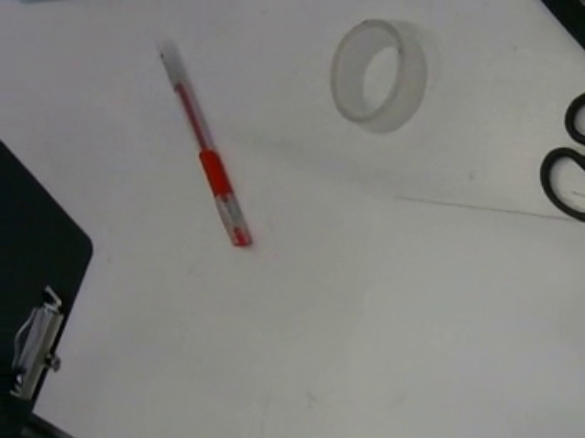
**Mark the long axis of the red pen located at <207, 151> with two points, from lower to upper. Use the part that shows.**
<243, 246> and <165, 42>

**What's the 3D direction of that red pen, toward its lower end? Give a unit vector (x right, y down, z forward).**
(0.29, 0.82, -0.49)

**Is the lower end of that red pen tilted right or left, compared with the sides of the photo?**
right

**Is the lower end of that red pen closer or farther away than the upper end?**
closer

